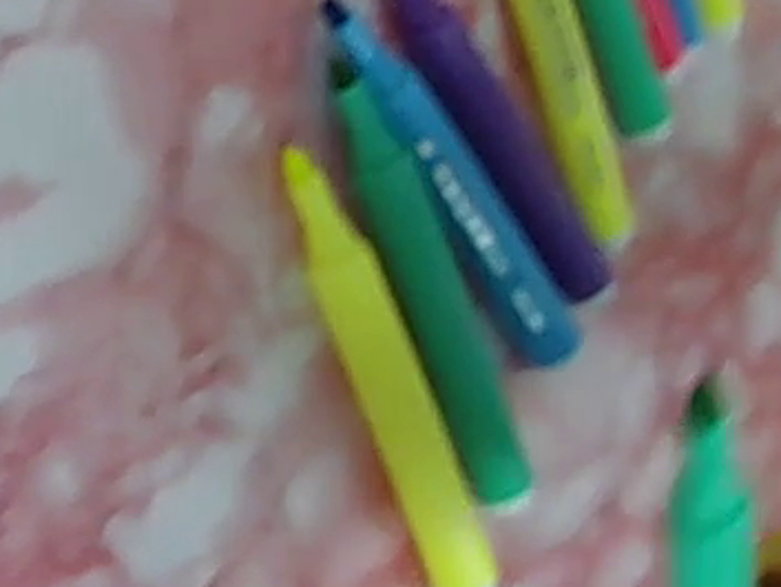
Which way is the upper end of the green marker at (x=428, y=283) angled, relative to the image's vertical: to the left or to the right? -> Left.
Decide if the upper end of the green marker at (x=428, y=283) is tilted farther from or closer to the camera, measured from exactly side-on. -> Closer.
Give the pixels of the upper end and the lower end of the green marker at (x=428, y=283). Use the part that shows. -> (x=336, y=60) and (x=508, y=508)
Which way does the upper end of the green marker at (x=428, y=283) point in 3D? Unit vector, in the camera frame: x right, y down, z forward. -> [-0.37, -0.87, -0.32]
